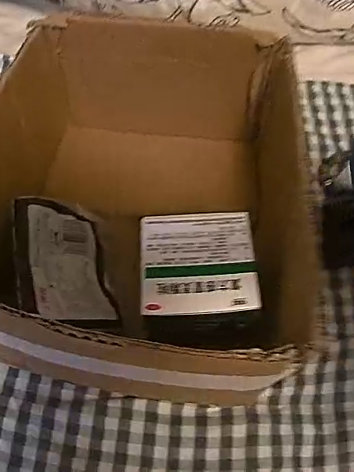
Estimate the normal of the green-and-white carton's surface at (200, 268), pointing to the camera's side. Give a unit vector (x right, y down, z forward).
(0.01, -0.46, -0.89)

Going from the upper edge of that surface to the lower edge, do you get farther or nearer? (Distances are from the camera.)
Nearer

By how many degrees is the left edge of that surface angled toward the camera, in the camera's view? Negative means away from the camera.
3

